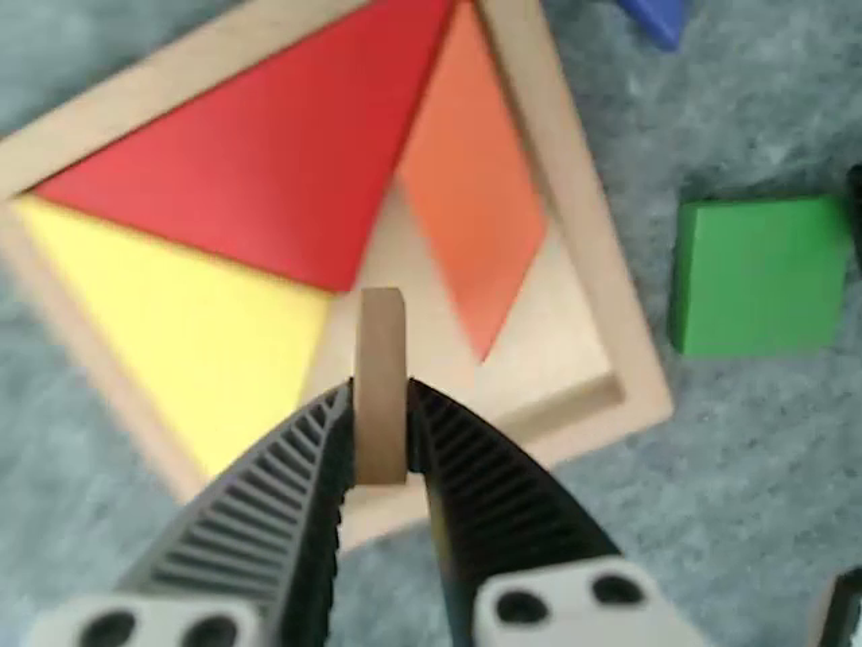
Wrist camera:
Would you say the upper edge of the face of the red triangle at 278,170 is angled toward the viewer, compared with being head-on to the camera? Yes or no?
Yes
